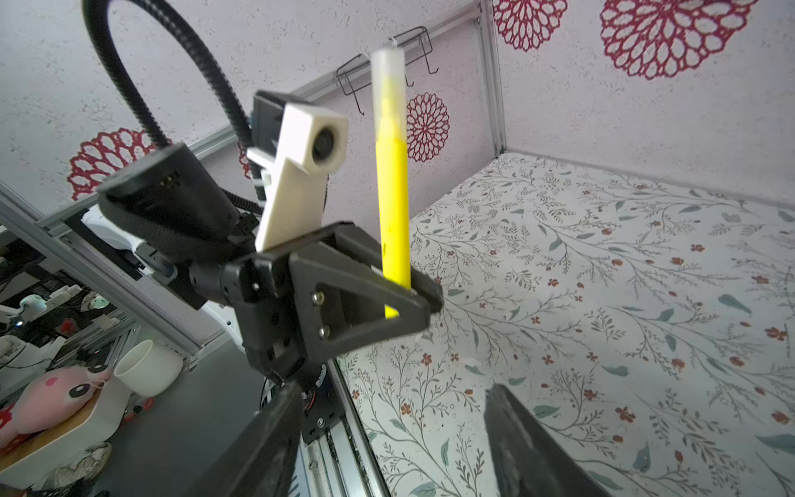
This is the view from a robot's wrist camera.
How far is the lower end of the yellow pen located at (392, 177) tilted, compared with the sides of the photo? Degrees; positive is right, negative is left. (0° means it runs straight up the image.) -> 2
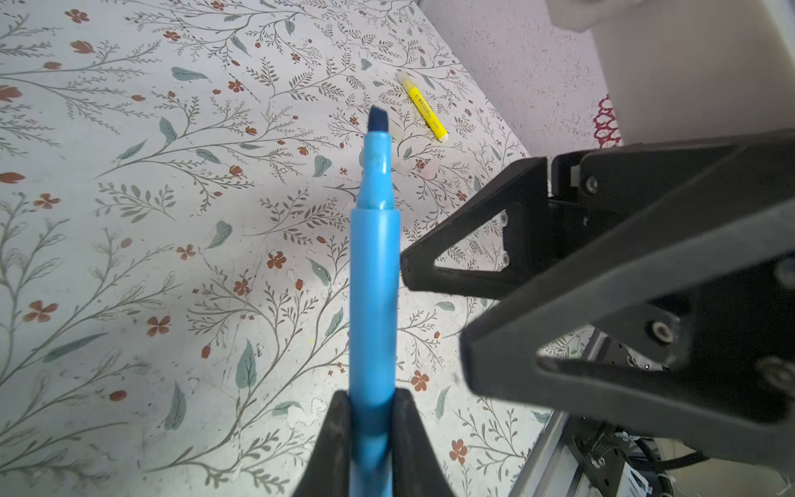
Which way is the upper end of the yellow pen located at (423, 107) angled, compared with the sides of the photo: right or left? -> Left.
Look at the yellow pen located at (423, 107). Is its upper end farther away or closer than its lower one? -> Farther away.
